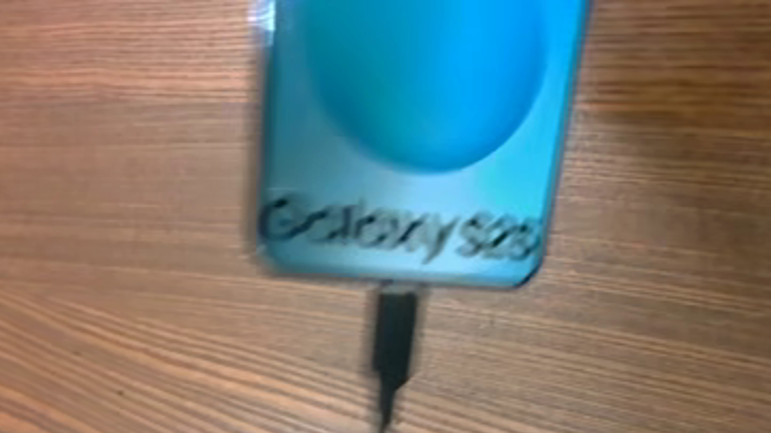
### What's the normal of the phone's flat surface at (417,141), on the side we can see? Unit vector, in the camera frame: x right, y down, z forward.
(0.12, 0.17, -0.98)

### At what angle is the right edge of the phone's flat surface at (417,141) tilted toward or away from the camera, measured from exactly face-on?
away by 9 degrees

